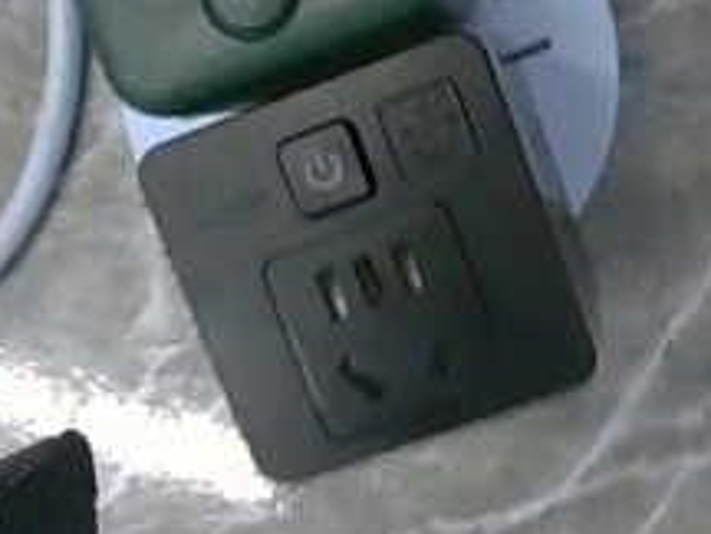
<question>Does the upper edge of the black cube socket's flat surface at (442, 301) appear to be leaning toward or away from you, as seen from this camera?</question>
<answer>toward</answer>
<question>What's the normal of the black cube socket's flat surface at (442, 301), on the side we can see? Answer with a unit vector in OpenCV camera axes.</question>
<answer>(-0.19, 0.16, -0.97)</answer>
